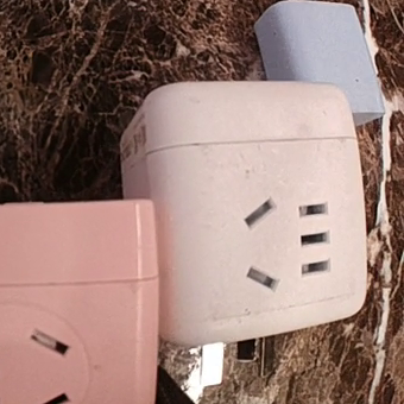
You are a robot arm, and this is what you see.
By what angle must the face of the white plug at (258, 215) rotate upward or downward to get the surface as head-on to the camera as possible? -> Turn it 1° downward
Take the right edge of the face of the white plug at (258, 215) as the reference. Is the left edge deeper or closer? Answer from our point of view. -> Closer
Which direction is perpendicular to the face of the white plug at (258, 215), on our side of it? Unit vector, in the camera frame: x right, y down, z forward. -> (0.33, -0.05, -0.94)
